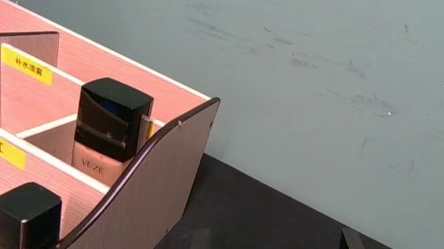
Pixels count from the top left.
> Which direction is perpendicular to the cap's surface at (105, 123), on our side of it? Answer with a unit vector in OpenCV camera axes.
[-0.31, 0.33, -0.89]
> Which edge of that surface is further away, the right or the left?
left
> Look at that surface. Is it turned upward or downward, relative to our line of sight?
down
